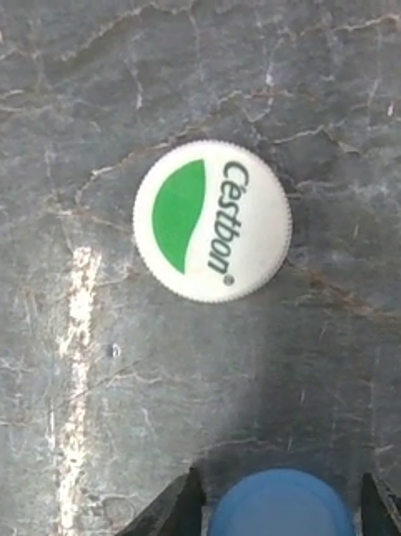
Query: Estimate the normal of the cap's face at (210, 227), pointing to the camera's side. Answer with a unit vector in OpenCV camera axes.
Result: [-0.15, -0.01, -0.99]
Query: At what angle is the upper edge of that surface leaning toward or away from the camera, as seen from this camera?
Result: 4 deg away from the camera
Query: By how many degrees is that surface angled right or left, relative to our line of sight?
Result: 8 deg left
